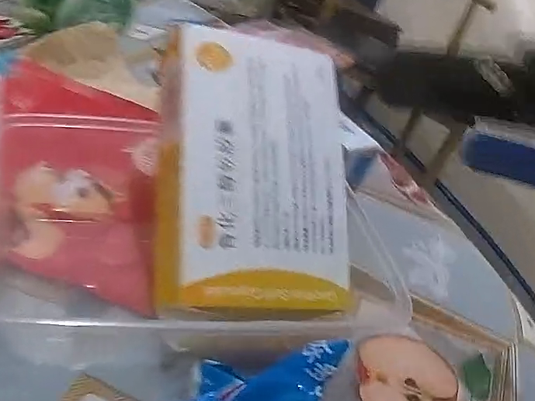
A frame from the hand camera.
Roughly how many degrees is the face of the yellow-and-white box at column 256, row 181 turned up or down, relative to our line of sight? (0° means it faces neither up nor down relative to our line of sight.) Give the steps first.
Normal (right, down, forward): (0.44, -0.24, -0.86)
Result: 18 deg up
